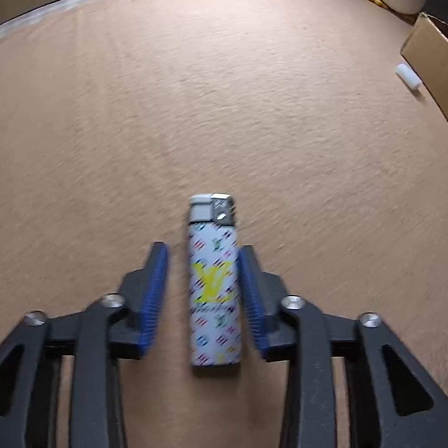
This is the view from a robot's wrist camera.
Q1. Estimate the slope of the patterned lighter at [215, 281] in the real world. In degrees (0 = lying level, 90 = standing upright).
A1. 4°

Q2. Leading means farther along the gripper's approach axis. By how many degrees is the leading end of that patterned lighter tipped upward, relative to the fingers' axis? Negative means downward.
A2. 54

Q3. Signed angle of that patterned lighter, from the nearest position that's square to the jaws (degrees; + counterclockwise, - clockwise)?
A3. 4

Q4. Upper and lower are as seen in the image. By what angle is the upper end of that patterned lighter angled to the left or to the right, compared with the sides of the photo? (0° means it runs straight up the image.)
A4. 3° left

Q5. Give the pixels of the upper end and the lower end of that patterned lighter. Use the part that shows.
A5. [210, 194] and [219, 368]

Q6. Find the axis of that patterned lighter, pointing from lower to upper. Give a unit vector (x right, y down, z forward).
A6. (-0.07, -0.98, 0.19)

